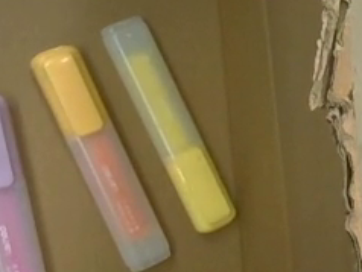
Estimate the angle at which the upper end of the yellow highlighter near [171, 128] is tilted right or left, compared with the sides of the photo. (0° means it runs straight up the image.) Left by 26 degrees
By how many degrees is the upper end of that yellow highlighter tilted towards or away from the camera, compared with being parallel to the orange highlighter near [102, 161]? Away by 4 degrees
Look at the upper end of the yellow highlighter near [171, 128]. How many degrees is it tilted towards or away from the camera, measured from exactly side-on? Away by 7 degrees
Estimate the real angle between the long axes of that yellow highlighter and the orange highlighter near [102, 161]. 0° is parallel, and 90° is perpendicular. 5 degrees
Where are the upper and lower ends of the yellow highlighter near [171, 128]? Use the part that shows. [120, 21] and [219, 228]
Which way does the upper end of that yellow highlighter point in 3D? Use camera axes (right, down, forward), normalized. (-0.41, -0.91, 0.11)
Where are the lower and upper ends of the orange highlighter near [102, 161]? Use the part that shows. [151, 266] and [51, 49]
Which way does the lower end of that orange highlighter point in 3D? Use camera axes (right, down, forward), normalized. (0.38, 0.92, -0.03)
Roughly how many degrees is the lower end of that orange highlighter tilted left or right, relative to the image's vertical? Right by 25 degrees
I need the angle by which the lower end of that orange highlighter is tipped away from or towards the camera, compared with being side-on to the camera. Towards by 2 degrees
